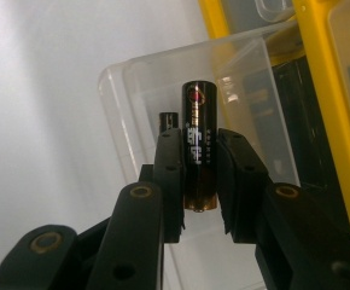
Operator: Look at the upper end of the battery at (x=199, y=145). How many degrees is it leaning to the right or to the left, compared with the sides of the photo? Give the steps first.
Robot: Ends: upper (x=197, y=81); lower (x=201, y=210)
Result: 2° to the left.
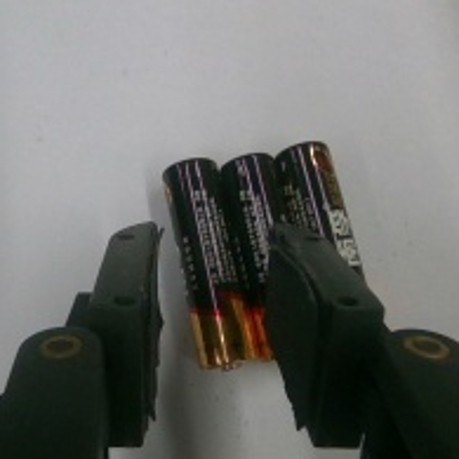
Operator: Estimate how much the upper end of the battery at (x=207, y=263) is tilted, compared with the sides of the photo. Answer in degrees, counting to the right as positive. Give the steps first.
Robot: Ends: upper (x=186, y=159); lower (x=229, y=368)
Result: -11
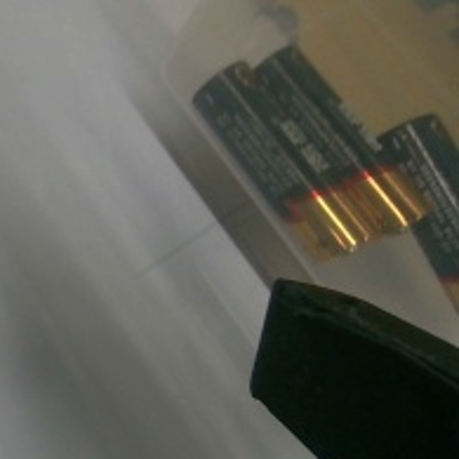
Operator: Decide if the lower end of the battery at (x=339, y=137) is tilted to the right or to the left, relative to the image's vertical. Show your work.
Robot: Ends: lower (x=411, y=226); upper (x=272, y=54)
Result: To the right.
